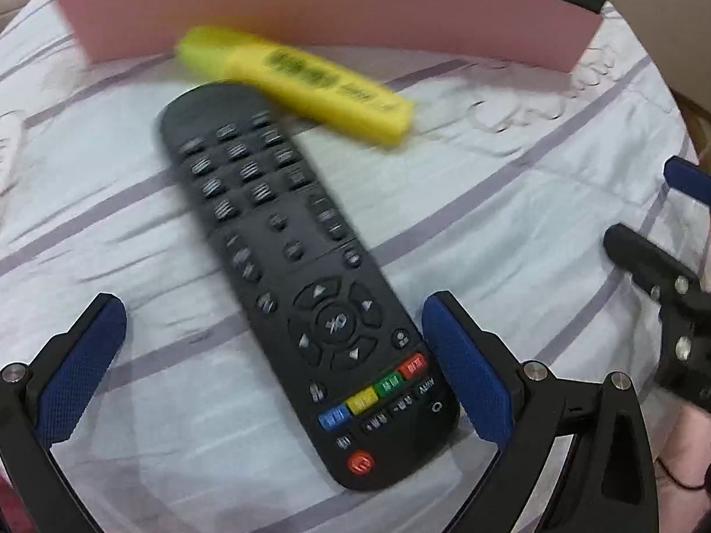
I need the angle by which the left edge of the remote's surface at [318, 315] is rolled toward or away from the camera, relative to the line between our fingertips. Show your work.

Normal (right, down, forward): [0.19, -0.22, -0.96]
Line between the fingertips: [0.97, -0.02, 0.25]
Result: away by 3 deg

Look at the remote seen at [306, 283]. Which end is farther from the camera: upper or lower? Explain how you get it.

Ends: upper [201, 84]; lower [411, 476]
Axis, lower to upper (right, down, forward): [-0.50, -0.86, 0.09]
Result: upper

